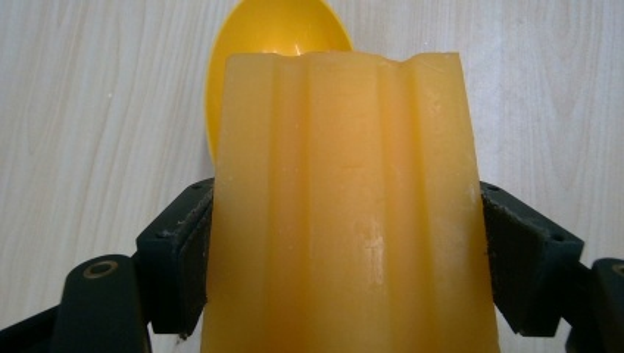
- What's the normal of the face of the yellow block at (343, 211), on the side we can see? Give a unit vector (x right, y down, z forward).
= [-0.02, -0.21, -0.98]
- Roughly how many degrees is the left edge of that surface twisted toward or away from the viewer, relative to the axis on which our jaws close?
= 1 deg away
